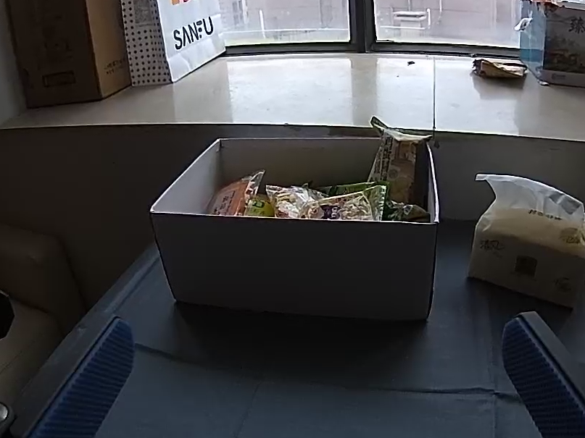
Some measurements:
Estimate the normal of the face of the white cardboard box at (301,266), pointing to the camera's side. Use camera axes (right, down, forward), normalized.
(-0.21, 0.51, -0.83)

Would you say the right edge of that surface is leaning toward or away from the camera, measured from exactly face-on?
toward

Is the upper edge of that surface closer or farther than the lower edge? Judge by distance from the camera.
closer

